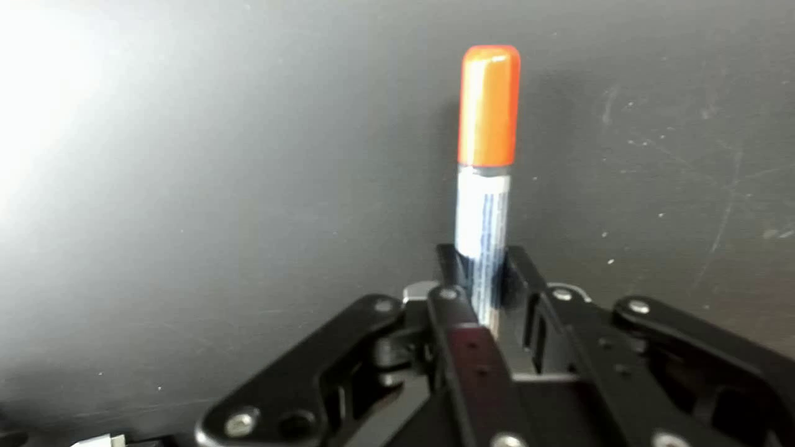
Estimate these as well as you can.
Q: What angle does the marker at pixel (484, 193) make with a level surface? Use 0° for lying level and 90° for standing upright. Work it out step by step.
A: Ends: upper (489, 45); lower (480, 333)
Axis, lower to upper (right, down, forward): (-0.02, -0.96, -0.28)
Up: (-0.09, 0.27, -0.96)
Result: 0 degrees
